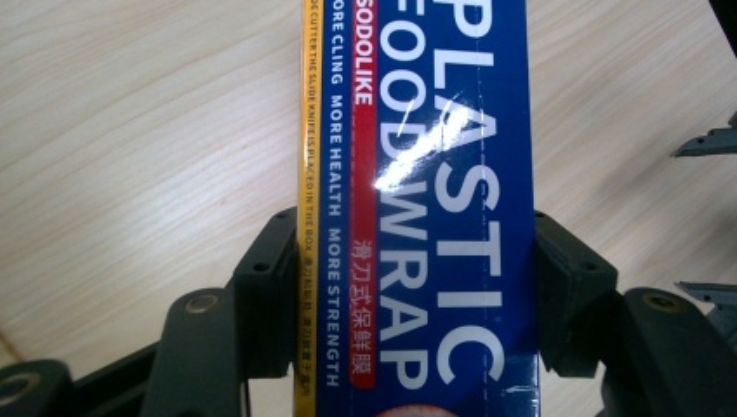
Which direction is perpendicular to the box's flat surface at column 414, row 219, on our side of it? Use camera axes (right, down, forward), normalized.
(0.04, -0.10, -0.99)

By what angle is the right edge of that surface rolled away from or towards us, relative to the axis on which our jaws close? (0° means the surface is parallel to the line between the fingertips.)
away from us by 2°

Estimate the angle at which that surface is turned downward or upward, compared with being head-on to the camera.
upward by 4°

